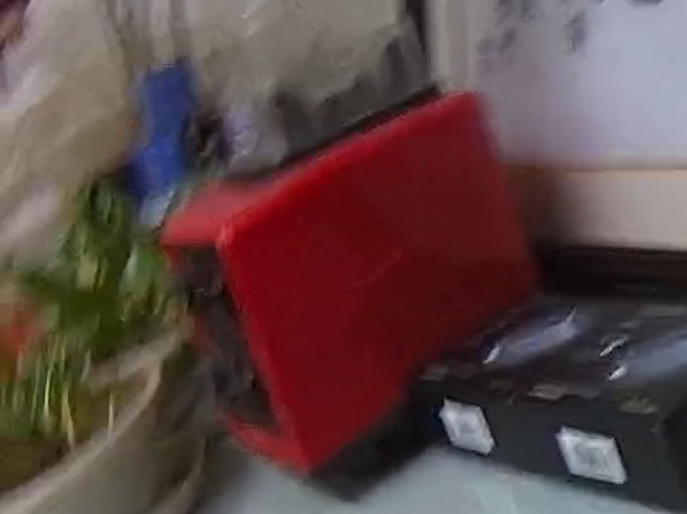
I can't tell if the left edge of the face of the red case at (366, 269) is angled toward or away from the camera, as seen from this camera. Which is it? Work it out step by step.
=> Normal (right, down, forward): x=0.38, y=0.04, z=-0.92
Result: toward
